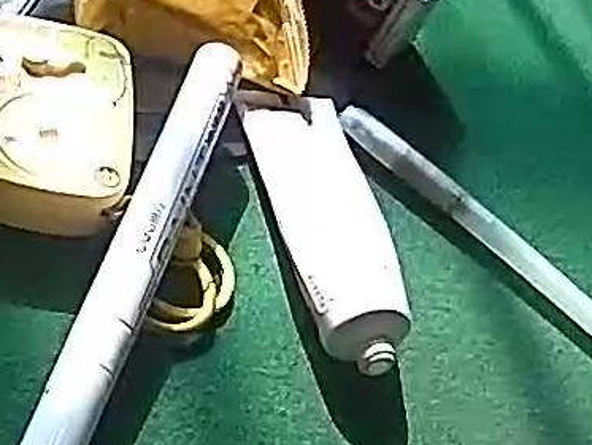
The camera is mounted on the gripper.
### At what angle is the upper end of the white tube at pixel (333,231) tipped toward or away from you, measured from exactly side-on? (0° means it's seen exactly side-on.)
Away from me by 42 degrees.

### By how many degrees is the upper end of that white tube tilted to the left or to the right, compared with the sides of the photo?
To the left by 20 degrees.

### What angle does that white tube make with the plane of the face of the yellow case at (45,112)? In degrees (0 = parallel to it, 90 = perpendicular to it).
11 degrees.

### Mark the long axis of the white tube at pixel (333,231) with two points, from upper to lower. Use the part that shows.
(278,90) and (383,373)

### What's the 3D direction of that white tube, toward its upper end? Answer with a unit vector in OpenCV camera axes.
[-0.24, -0.70, 0.67]

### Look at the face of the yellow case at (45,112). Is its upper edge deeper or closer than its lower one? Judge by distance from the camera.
Deeper.

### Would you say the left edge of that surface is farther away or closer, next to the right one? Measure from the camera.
Closer.

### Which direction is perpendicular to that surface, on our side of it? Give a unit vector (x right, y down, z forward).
[0.42, -0.56, -0.71]

